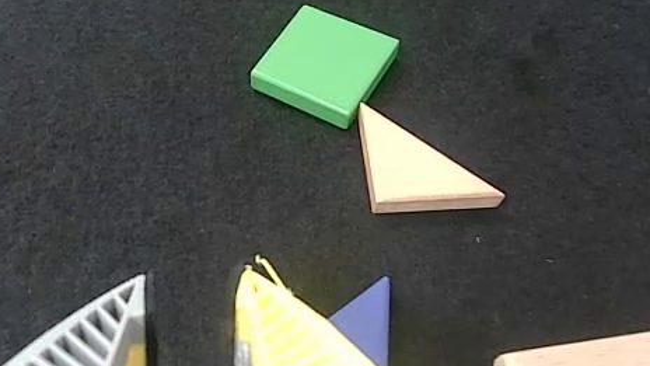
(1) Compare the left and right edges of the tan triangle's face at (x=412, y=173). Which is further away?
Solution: Right
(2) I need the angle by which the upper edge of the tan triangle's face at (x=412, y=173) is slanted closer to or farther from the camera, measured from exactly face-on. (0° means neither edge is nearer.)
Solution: 30° farther
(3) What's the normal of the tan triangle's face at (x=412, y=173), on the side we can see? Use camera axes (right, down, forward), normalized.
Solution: (0.08, -0.47, -0.88)
